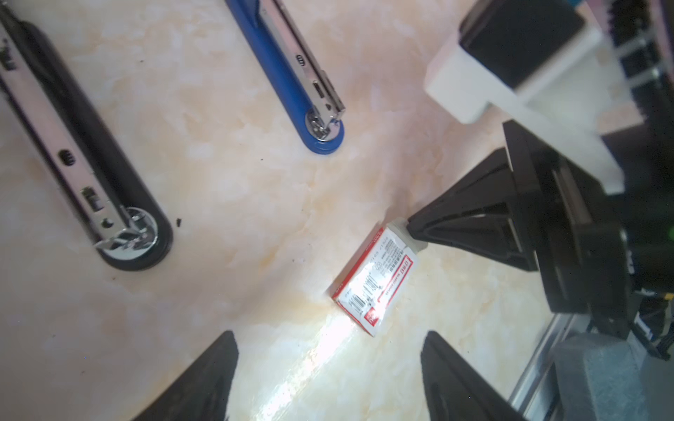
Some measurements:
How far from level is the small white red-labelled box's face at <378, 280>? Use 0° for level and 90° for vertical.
2°
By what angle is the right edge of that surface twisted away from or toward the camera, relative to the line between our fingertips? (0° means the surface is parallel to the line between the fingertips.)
Away from the camera by 16°
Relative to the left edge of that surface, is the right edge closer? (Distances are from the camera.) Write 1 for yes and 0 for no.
0
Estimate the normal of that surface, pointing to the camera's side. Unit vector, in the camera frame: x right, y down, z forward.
x=0.32, y=-0.17, z=-0.93
